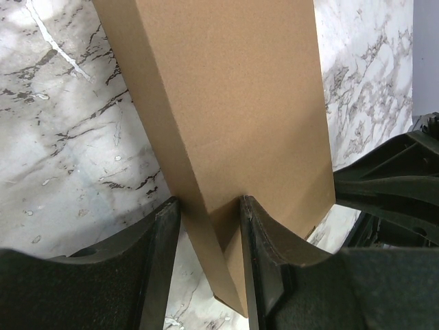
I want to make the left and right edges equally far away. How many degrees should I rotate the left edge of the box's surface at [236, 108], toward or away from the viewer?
Turn it 47 degrees away from the viewer
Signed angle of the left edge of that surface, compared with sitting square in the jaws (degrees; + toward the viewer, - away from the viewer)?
43
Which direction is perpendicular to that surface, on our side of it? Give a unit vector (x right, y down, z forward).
[0.69, 0.12, -0.72]
